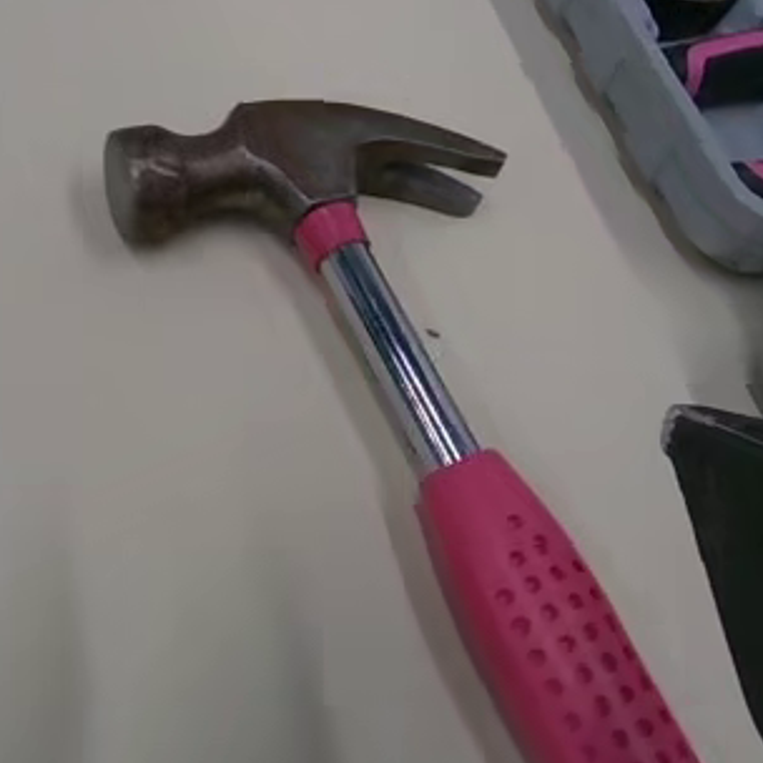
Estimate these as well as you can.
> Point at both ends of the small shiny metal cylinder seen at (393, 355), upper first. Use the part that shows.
(338, 249) and (450, 464)
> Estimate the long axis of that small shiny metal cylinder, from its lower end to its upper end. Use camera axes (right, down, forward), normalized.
x=-0.43, y=-0.86, z=0.29
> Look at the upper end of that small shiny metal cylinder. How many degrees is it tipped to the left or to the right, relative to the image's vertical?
To the left by 27°.
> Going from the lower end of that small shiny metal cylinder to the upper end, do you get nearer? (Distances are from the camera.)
No.
